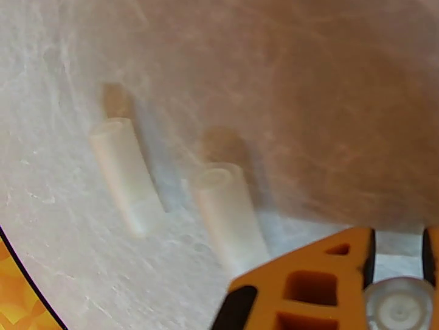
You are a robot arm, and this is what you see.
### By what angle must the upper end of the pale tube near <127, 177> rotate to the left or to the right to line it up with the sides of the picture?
Turn it right by 21°.

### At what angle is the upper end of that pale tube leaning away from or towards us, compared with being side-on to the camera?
Towards by 20°.

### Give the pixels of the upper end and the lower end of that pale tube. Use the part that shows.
<107, 119> and <151, 233>

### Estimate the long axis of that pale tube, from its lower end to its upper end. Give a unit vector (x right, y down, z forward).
[-0.27, -0.89, -0.36]

